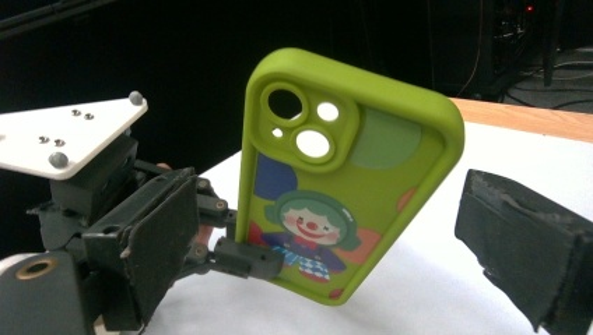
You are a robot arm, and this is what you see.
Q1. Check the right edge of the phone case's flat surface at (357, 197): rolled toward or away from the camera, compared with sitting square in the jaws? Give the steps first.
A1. Normal (right, down, forward): (-0.30, 0.66, -0.68)
Line between the fingertips: (1.00, 0.01, 0.01)
Result: Toward.

